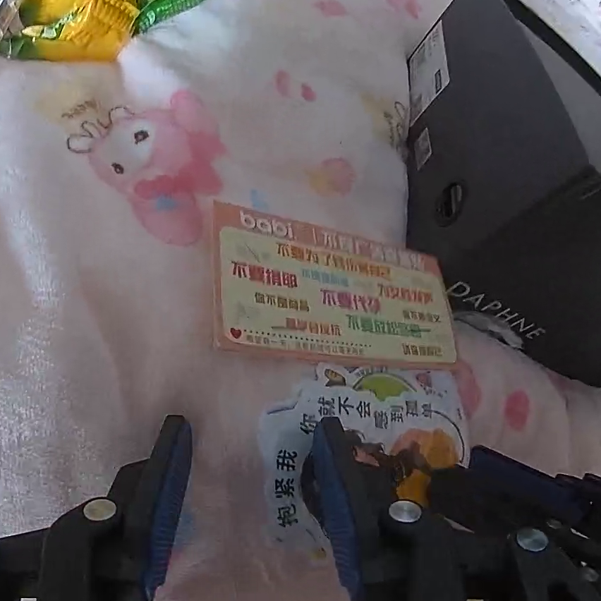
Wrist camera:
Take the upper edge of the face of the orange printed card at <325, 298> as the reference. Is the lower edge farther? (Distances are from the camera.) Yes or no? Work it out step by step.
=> Normal (right, down, forward): (0.49, -0.33, -0.81)
Result: no
